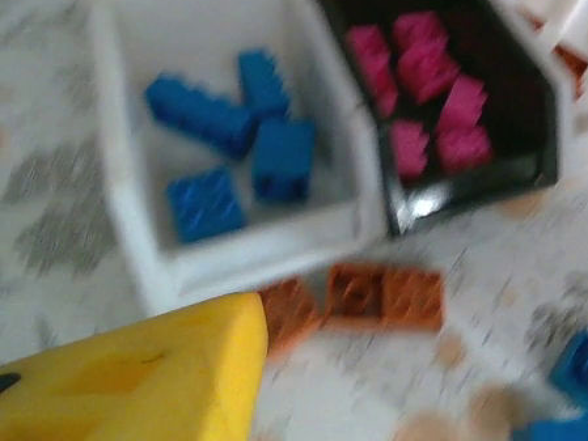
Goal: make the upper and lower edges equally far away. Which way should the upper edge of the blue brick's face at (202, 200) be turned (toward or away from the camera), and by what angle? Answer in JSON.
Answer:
{"turn": "toward", "degrees": 28}
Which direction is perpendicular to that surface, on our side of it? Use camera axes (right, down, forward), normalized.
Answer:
[-0.04, -0.42, -0.91]
